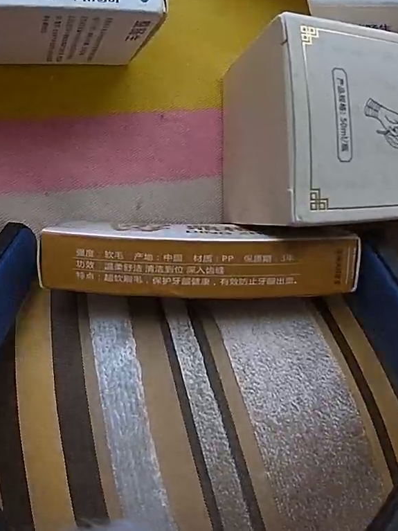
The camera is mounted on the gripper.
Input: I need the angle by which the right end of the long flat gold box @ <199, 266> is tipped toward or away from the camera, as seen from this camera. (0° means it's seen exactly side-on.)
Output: 6° away from the camera.
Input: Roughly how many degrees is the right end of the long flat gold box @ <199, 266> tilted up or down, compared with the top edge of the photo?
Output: 3° down.
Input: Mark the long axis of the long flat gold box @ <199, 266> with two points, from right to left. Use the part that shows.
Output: <361, 265> and <38, 251>
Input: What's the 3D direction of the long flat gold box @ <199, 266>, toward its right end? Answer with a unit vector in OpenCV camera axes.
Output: [1.00, 0.05, 0.08]
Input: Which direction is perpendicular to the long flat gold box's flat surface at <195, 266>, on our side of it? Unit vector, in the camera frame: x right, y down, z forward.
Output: [0.07, 0.29, -0.95]
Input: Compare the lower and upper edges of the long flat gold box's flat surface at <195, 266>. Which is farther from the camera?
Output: The lower edge.
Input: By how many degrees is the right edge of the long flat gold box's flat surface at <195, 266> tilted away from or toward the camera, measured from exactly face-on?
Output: 3° away from the camera.
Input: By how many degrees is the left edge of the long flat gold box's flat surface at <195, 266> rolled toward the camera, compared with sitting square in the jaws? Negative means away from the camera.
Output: 2
